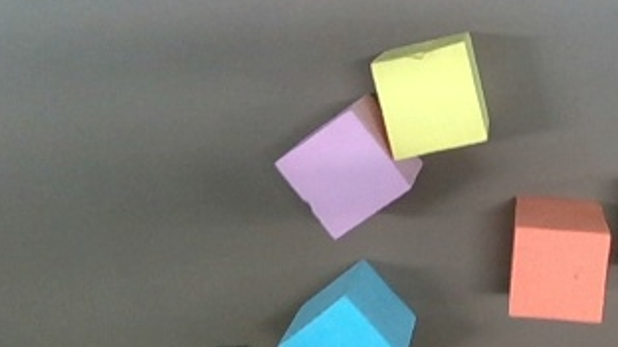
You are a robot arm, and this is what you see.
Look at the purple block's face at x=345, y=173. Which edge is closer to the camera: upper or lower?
Upper.
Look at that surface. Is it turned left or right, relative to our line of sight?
Left.
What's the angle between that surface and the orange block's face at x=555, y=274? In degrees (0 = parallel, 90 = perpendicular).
2 deg.
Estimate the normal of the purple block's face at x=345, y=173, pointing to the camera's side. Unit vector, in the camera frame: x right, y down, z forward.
x=-0.27, y=0.28, z=-0.92
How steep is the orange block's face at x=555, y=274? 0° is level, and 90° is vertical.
2 deg.
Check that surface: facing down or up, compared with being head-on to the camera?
Down.
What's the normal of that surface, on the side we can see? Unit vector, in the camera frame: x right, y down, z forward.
x=-0.29, y=0.26, z=-0.92
